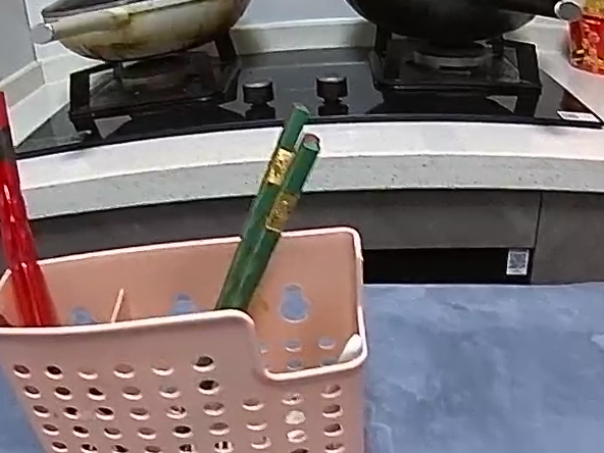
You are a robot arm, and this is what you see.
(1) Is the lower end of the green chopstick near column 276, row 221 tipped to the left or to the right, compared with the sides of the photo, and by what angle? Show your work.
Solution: Ends: lower column 239, row 308; upper column 315, row 135
Result: Left by 24°.
